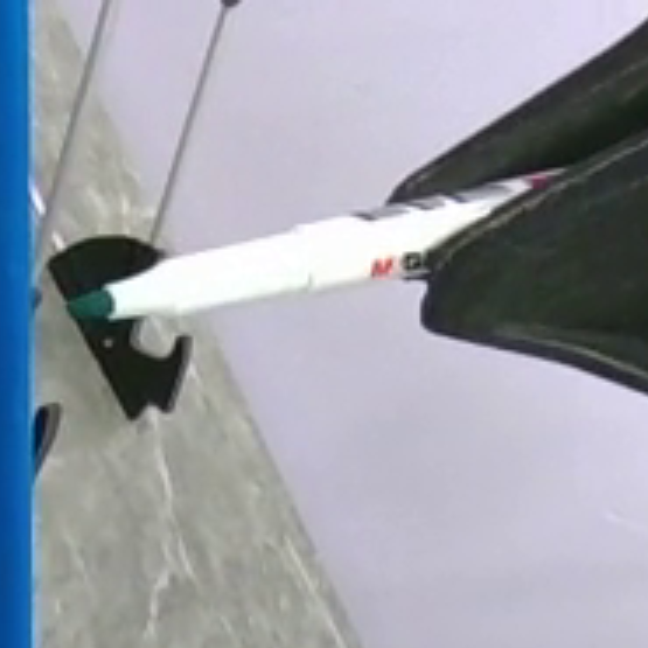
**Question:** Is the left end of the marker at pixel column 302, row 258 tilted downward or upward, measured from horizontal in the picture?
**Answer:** Down

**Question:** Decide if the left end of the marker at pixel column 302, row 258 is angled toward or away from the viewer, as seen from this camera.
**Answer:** Toward

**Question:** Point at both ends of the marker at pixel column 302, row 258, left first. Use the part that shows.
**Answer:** column 72, row 316 and column 550, row 198

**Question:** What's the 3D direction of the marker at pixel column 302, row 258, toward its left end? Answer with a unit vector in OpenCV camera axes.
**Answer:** (-0.90, 0.20, -0.39)

